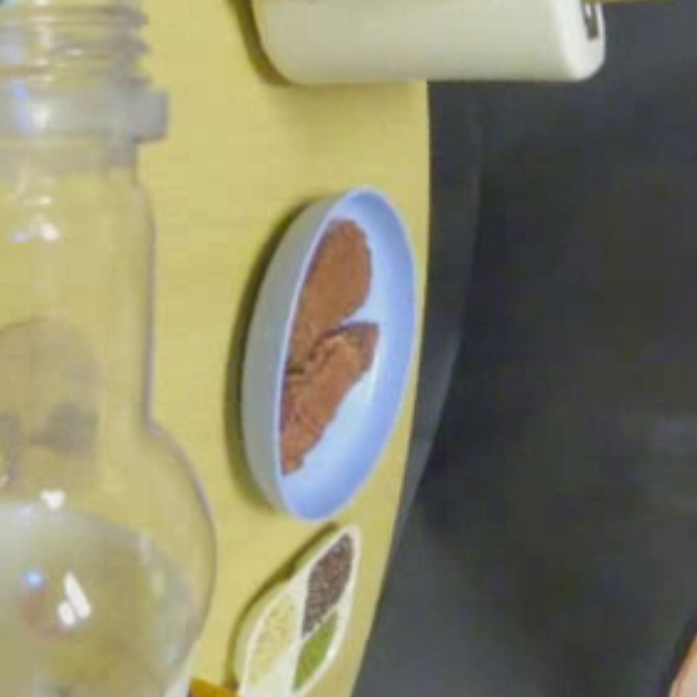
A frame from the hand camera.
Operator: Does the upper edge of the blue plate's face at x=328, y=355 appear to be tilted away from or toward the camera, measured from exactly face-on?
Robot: Toward
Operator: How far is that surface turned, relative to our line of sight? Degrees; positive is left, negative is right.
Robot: -66
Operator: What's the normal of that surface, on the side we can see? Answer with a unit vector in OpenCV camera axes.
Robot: (0.91, 0.13, -0.39)
